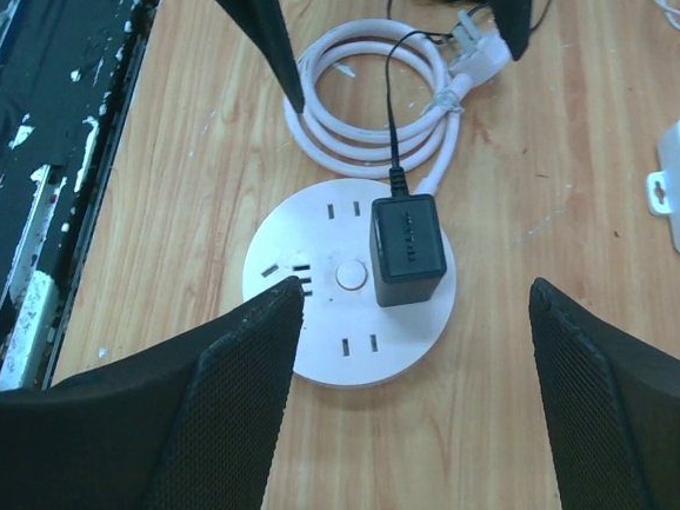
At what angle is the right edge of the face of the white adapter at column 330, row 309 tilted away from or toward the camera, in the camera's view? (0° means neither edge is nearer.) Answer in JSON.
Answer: {"direction": "toward", "degrees": 4}
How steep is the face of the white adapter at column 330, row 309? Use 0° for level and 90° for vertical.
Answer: 1 degree
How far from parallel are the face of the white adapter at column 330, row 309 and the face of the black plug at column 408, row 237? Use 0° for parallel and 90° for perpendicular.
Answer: 1 degree
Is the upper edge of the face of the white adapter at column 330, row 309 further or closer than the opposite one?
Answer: further
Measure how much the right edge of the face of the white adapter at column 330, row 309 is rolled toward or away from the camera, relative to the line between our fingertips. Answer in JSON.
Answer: {"direction": "away", "degrees": 8}
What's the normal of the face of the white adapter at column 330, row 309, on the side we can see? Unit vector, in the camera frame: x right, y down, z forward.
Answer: x=-0.04, y=-0.29, z=-0.96
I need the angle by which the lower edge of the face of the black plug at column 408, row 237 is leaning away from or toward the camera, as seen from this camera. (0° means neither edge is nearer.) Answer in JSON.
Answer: {"direction": "toward", "degrees": 19}
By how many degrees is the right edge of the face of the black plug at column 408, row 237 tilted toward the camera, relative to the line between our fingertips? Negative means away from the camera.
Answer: -7
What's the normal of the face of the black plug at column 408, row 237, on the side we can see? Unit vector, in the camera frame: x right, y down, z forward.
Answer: x=-0.06, y=-0.29, z=-0.96
